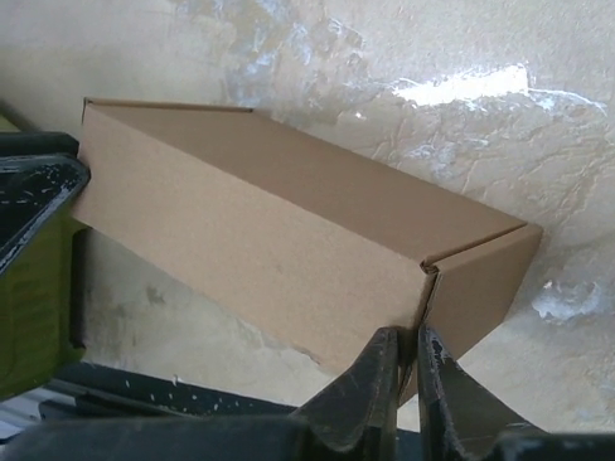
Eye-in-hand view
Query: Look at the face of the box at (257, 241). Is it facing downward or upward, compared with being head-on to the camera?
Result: Down.
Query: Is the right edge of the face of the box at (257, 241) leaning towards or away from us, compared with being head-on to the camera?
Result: Towards.
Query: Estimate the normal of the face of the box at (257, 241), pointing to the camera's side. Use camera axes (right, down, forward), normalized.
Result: x=-0.67, y=0.13, z=-0.73
